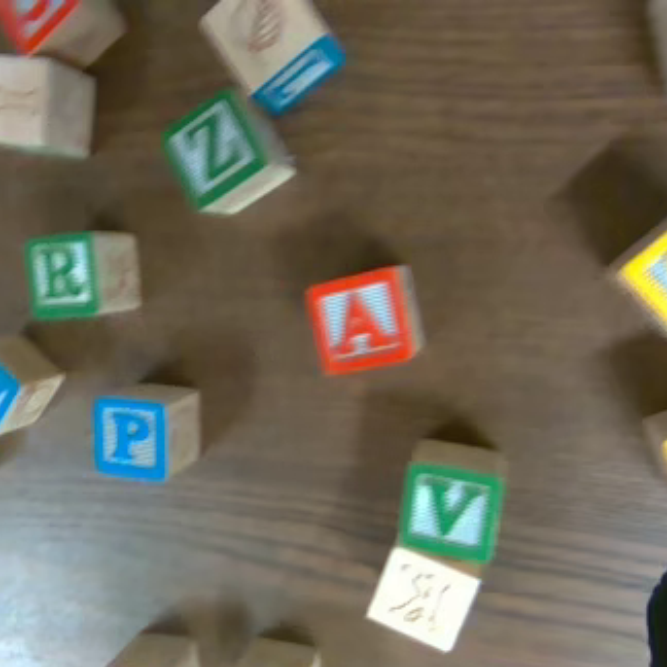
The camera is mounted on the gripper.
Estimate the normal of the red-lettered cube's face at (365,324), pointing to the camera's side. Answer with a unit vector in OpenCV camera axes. x=-0.24, y=0.11, z=-0.97
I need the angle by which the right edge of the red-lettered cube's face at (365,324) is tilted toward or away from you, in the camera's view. toward me by 11°
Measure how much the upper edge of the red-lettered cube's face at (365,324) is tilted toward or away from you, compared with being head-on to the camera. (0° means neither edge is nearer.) toward me by 6°
